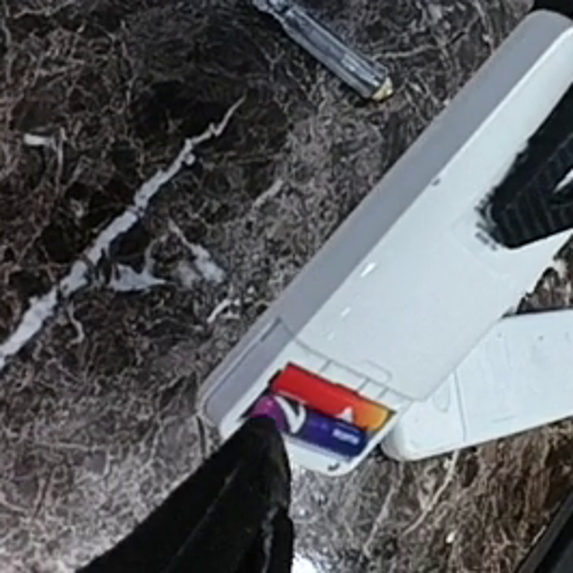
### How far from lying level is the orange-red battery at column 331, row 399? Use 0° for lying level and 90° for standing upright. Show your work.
Ends: left column 275, row 374; right column 388, row 423
Axis, right to left (right, down, forward): [-0.74, -0.42, -0.54]
Up: [0.53, -0.15, -0.83]
Result: 7°

